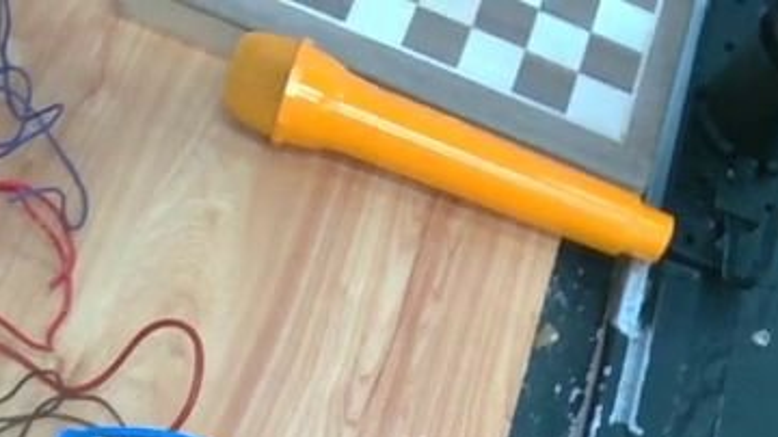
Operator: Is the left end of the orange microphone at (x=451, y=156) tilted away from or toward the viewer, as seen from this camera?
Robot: toward the viewer
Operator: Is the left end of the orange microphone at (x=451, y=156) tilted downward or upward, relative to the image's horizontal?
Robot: upward
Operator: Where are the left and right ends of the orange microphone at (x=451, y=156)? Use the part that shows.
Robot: (x=231, y=66) and (x=667, y=245)
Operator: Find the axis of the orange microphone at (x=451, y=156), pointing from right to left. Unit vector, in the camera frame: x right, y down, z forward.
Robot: (-0.93, -0.35, -0.13)
